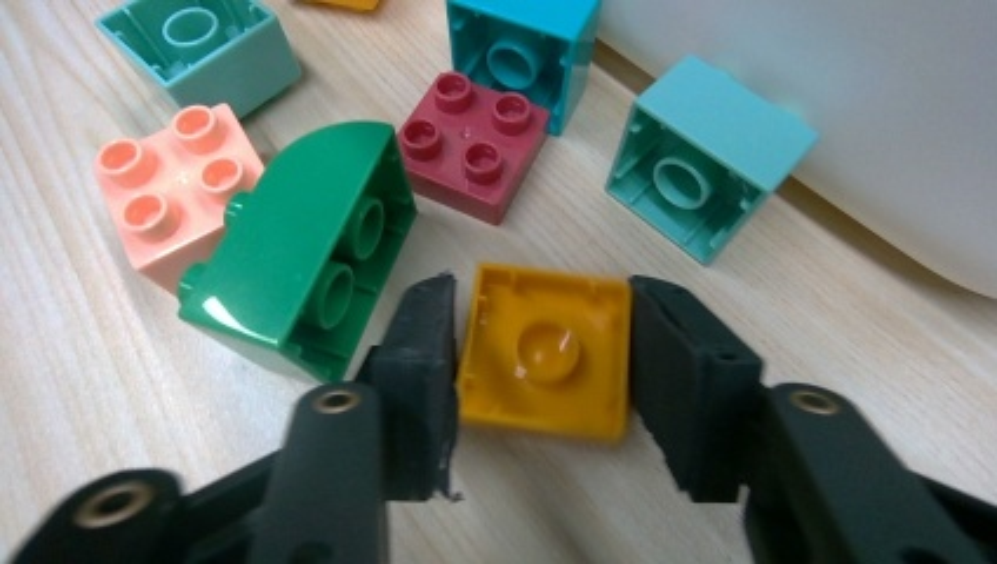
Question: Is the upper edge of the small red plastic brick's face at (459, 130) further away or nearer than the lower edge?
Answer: Further away.

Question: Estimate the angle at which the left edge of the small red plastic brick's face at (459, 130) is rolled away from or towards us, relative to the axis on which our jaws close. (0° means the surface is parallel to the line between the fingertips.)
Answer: 0°.

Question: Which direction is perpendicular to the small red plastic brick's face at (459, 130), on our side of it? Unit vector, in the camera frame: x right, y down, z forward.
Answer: (0.00, -0.37, -0.93)

